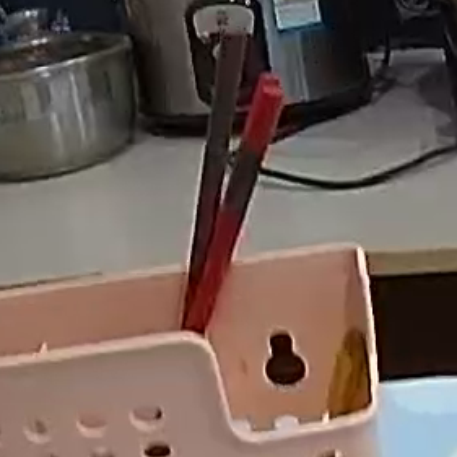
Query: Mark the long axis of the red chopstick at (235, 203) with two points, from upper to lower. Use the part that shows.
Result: (276, 74) and (194, 332)
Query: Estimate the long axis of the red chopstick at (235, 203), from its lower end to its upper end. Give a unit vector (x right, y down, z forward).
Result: (0.28, -0.87, -0.40)
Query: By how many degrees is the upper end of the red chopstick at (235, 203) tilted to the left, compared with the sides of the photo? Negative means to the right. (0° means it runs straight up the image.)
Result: -18
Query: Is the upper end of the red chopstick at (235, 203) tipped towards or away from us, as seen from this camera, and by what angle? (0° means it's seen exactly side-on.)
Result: towards us by 22 deg
